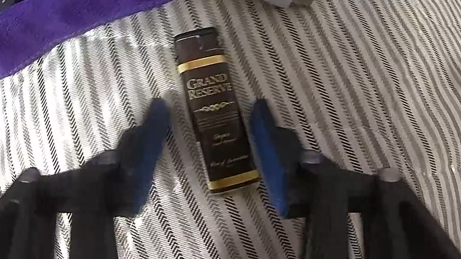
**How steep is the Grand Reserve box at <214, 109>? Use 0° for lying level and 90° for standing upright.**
2°

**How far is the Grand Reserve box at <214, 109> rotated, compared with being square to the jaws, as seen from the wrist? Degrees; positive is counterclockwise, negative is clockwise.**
17

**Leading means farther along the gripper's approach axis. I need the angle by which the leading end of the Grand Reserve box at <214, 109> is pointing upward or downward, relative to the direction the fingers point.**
52° upward

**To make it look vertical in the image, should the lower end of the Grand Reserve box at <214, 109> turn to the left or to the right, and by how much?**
turn it 14° to the left

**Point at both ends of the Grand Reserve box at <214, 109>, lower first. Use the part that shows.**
<234, 189> and <194, 29>

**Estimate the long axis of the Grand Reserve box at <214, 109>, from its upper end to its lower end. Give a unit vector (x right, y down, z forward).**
[0.25, 0.97, -0.03]

